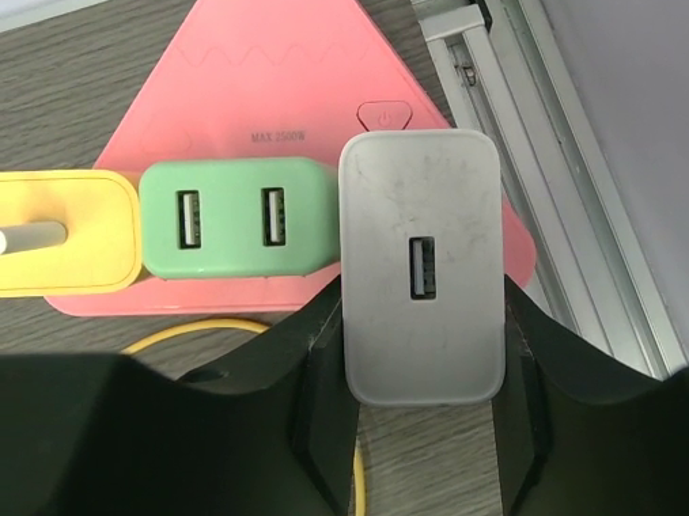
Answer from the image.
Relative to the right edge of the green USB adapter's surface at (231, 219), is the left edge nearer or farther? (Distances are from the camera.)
farther
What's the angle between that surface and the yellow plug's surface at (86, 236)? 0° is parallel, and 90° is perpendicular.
3°
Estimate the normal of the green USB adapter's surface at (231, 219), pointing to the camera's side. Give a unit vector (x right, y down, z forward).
[-0.15, 0.05, -0.99]
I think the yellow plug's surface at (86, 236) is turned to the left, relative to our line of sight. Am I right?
yes
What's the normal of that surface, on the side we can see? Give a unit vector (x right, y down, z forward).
[-0.16, 0.11, -0.98]
